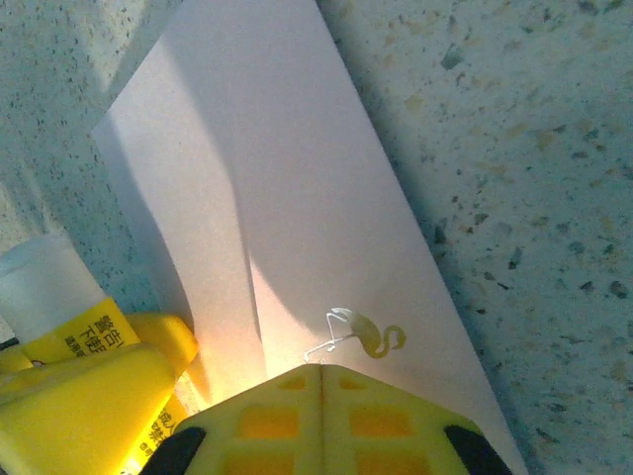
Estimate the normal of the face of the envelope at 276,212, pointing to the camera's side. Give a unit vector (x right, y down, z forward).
(-0.55, 0.17, -0.82)
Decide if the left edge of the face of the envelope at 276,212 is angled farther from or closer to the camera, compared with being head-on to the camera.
Farther from the camera
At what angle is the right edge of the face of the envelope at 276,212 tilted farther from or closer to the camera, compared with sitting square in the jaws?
Closer to the camera by 33°
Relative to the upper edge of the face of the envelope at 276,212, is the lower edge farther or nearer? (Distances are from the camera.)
Farther
